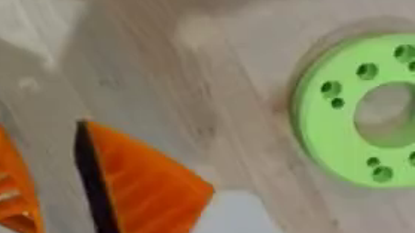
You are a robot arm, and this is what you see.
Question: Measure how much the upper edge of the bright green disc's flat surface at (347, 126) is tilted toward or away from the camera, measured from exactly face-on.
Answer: toward the camera by 16 degrees

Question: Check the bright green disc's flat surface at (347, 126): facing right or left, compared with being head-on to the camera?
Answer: right

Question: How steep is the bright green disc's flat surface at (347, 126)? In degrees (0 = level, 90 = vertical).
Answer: 1 degree

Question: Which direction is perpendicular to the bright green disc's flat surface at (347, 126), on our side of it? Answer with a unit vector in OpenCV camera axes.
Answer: (0.18, 0.24, -0.96)

